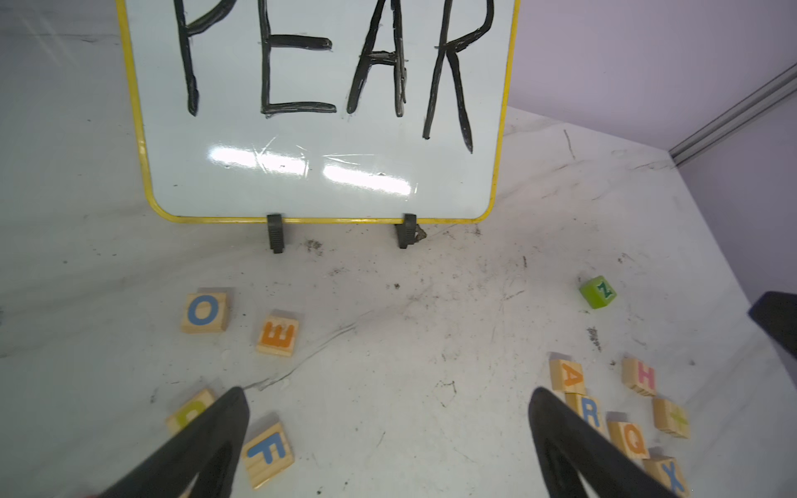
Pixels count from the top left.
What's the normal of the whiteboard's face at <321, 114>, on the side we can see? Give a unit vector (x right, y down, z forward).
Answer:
(0.28, 0.25, -0.93)
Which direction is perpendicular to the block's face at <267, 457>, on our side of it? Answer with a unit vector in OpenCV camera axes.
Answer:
(0.27, -0.42, -0.87)
